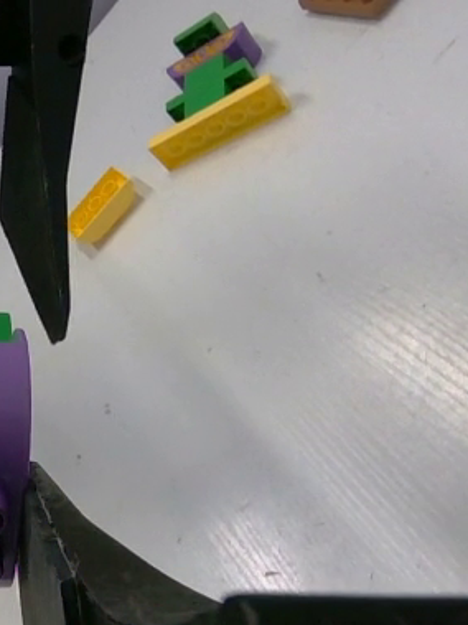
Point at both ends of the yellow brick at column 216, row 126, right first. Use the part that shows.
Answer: column 283, row 89 and column 154, row 159
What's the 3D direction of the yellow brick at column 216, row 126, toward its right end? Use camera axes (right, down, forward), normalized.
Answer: (0.89, -0.30, -0.35)
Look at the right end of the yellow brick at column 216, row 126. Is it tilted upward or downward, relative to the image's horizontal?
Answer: up
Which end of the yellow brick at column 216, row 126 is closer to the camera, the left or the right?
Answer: right
